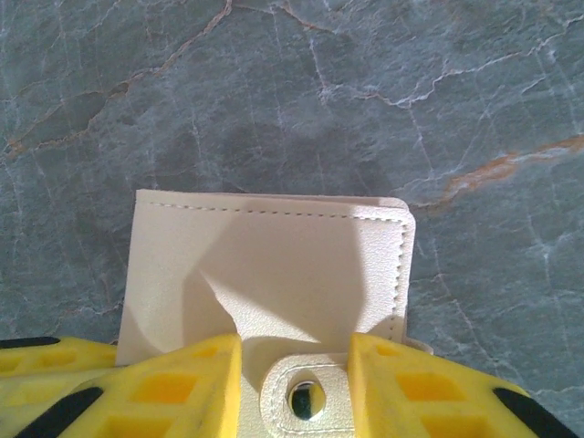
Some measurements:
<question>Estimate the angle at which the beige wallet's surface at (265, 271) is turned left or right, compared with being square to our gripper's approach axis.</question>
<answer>5° left.</answer>
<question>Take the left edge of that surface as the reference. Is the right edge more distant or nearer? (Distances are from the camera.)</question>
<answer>Nearer.</answer>
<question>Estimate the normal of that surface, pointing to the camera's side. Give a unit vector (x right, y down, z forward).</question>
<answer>x=-0.09, y=-0.02, z=-1.00</answer>
